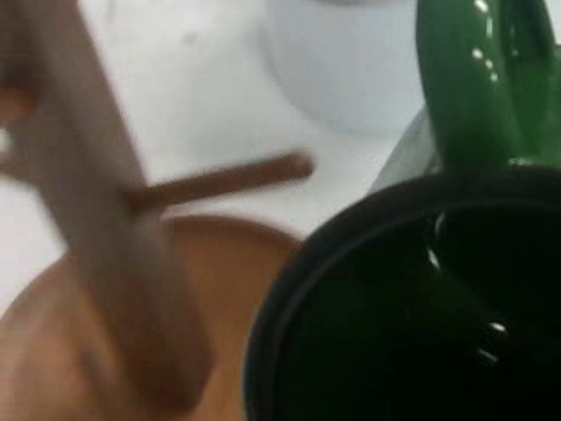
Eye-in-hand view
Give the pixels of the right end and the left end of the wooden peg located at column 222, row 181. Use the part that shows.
column 313, row 161 and column 127, row 203

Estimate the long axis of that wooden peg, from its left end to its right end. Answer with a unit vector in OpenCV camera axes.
(0.74, -0.15, -0.65)

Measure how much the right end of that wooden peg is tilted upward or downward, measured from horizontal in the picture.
13 degrees upward

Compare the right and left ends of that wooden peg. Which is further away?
the left end

